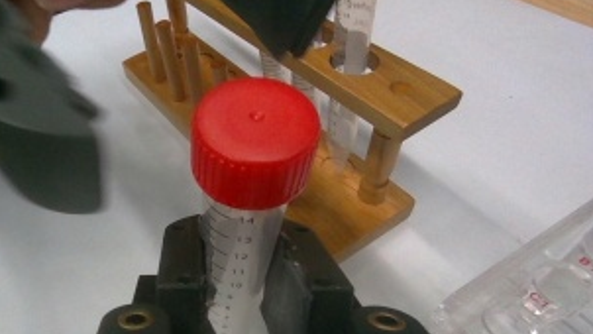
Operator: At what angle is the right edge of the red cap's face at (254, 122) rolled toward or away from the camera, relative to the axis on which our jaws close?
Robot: Toward by 2°.
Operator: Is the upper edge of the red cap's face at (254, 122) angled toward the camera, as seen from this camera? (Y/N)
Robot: N
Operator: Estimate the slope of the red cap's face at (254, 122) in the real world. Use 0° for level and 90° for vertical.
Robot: 9°.
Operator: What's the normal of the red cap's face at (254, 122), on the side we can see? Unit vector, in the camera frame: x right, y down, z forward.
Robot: [0.17, -0.62, -0.77]
